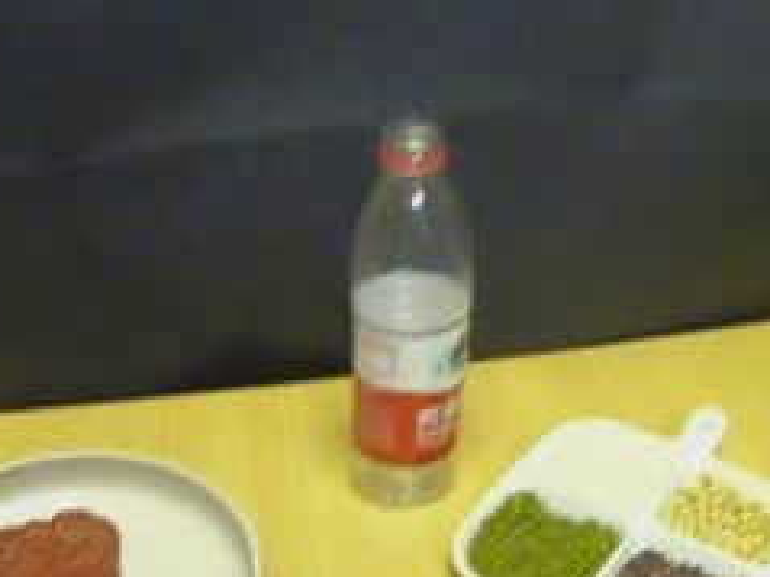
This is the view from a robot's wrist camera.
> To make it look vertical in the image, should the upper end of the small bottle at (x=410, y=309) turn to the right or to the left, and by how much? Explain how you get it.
Ends: upper (x=410, y=114); lower (x=399, y=505)
Result: Turn it 2° to the left
